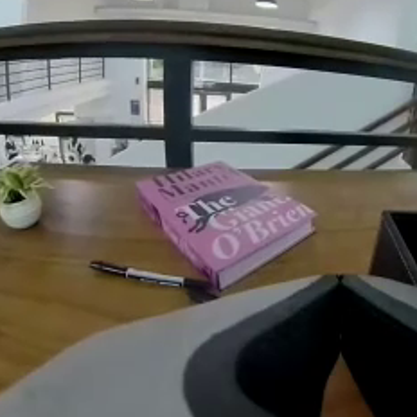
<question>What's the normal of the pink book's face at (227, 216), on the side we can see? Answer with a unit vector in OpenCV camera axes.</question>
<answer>x=-0.08, y=-0.84, z=-0.53</answer>
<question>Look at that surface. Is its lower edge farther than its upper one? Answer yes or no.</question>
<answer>No.</answer>
